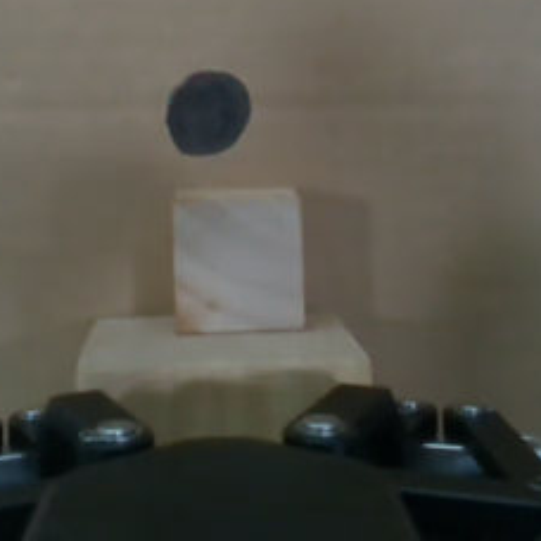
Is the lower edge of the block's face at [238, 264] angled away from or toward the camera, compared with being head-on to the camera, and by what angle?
5° away from the camera
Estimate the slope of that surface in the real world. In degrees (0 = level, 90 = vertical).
4°
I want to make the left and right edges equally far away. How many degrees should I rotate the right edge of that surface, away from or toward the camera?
turn it 1° away from the camera
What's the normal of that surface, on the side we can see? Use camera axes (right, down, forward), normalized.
x=0.00, y=0.09, z=-1.00
